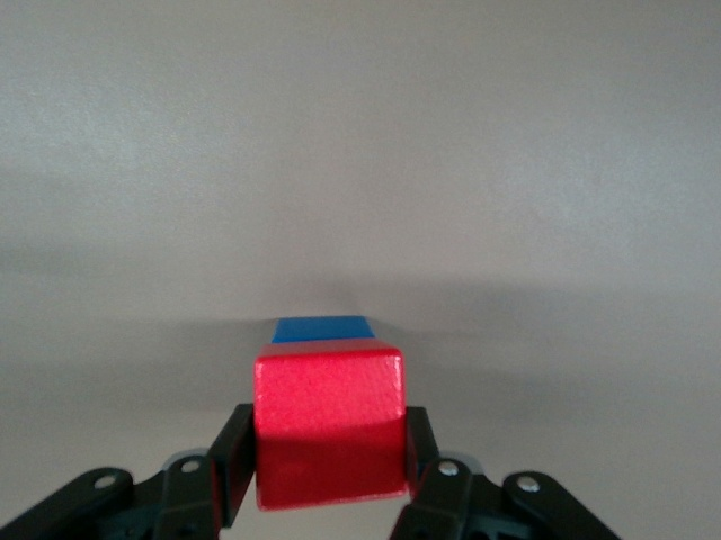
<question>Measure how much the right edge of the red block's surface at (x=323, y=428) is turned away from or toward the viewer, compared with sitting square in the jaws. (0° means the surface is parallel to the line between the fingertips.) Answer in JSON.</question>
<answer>{"direction": "away", "degrees": 7}</answer>
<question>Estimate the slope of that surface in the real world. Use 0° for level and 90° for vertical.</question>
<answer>11 degrees</answer>
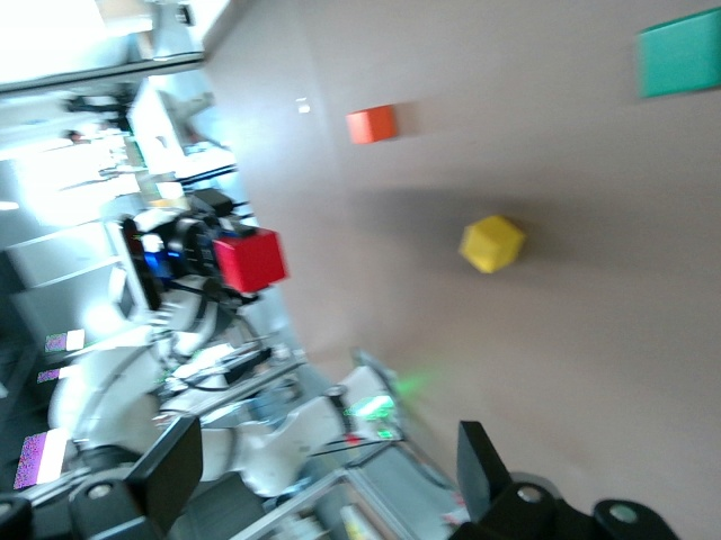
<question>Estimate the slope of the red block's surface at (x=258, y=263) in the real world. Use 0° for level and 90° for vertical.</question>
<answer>86 degrees</answer>
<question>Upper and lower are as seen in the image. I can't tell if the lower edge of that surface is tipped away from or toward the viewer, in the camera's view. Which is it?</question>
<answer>away</answer>
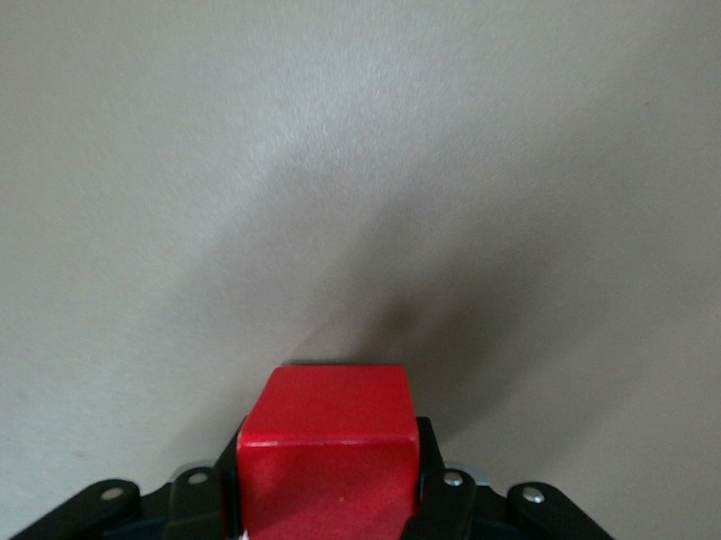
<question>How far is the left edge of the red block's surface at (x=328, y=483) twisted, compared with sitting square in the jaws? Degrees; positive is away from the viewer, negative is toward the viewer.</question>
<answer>-1</answer>
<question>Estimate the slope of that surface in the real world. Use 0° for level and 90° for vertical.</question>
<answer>1 degree</answer>
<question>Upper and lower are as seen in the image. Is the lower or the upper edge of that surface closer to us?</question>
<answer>the upper edge</answer>
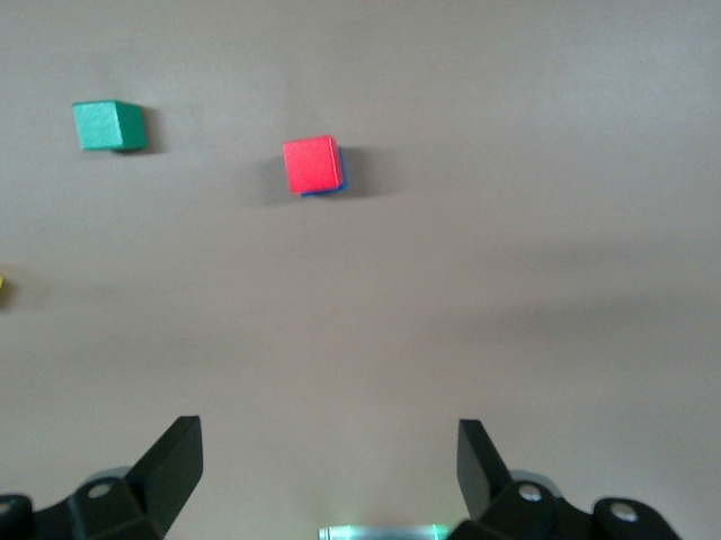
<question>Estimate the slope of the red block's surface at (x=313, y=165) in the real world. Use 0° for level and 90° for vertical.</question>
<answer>8 degrees</answer>
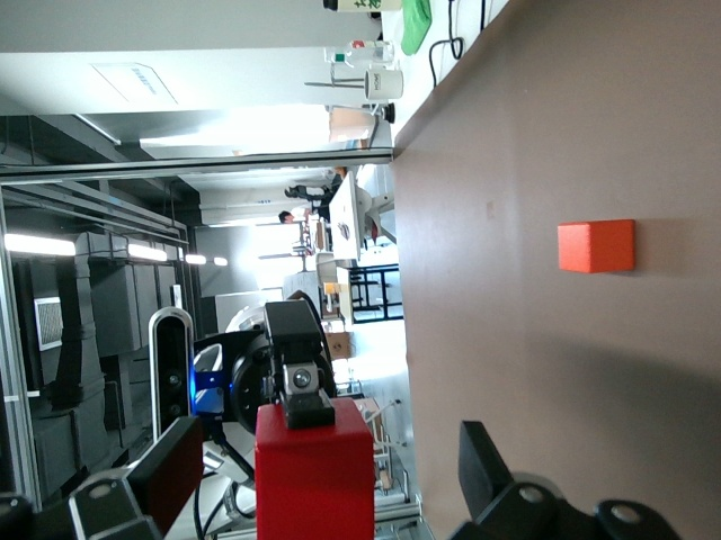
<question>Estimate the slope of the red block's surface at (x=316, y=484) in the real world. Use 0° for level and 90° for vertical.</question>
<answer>88 degrees</answer>
